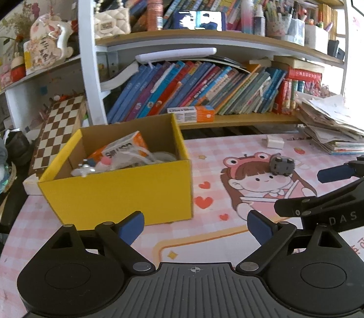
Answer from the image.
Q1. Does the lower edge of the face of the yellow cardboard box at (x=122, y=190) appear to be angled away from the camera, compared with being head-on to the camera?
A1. Yes.

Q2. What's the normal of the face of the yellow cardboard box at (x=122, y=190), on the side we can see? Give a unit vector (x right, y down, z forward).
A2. x=0.15, y=0.52, z=-0.84

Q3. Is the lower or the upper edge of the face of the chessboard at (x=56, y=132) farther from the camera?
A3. The upper edge.

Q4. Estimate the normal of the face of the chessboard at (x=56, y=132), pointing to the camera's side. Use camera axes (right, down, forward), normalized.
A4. x=0.00, y=-0.49, z=-0.87

